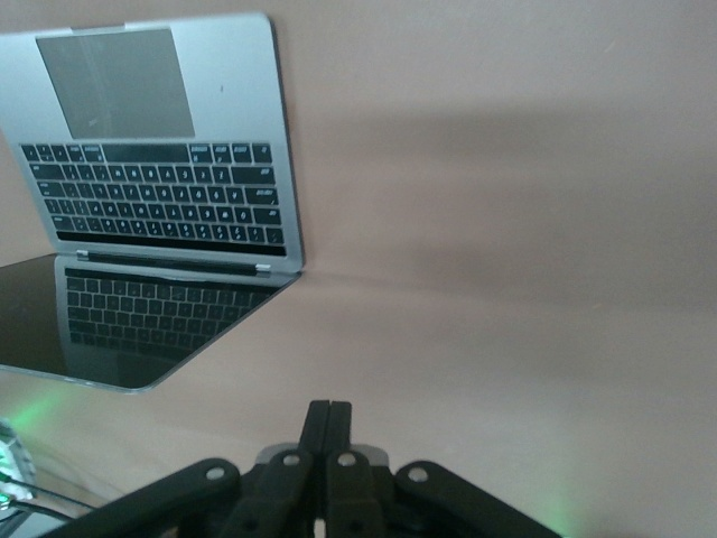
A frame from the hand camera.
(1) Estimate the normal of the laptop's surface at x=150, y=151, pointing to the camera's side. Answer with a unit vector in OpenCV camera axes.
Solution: [-0.27, 0.46, -0.85]
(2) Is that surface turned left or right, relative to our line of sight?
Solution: left
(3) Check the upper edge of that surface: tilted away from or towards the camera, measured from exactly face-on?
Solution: towards the camera
